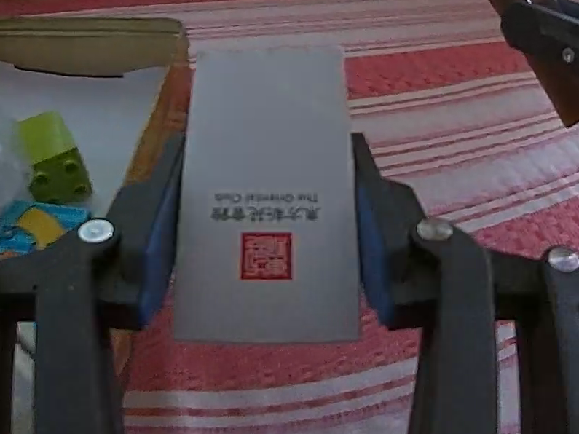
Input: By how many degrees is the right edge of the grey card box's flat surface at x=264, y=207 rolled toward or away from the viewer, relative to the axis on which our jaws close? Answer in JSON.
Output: {"direction": "toward", "degrees": 4}
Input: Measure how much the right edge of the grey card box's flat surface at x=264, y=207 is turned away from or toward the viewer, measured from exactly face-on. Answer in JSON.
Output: {"direction": "toward", "degrees": 3}
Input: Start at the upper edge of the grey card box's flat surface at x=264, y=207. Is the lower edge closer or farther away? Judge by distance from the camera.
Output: Closer.
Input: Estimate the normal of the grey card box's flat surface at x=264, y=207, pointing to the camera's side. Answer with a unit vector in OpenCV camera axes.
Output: [0.00, -0.25, -0.97]
